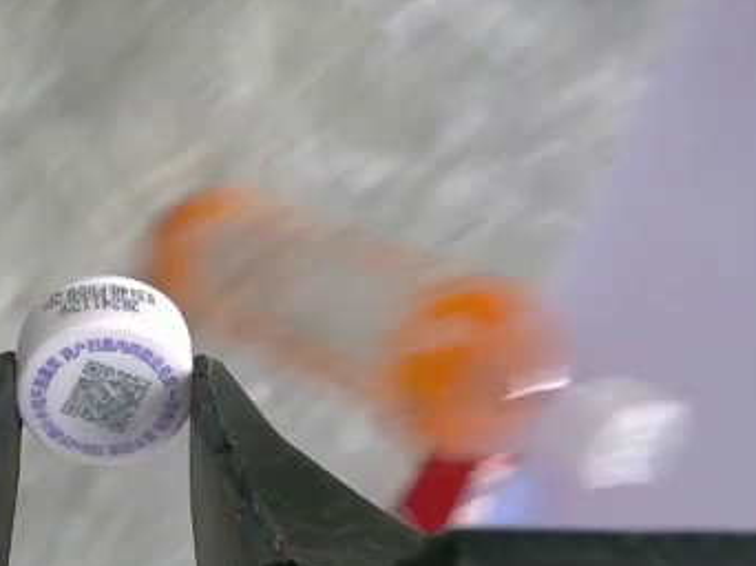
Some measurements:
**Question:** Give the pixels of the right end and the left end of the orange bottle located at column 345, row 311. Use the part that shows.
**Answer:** column 550, row 411 and column 160, row 221

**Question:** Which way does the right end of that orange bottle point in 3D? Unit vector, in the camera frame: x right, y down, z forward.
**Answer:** (0.74, 0.33, -0.58)

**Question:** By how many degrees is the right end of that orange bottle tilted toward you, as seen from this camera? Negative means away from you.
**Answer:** 39

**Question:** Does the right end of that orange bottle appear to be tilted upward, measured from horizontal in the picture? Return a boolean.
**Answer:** False

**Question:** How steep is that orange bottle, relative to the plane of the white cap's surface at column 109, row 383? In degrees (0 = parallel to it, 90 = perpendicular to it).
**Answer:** 56 degrees

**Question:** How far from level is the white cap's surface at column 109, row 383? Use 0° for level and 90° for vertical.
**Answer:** 36 degrees

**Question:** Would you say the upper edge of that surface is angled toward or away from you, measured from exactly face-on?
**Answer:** Toward me

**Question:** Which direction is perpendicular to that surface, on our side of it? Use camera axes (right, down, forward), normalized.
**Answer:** (0.25, 0.49, -0.83)

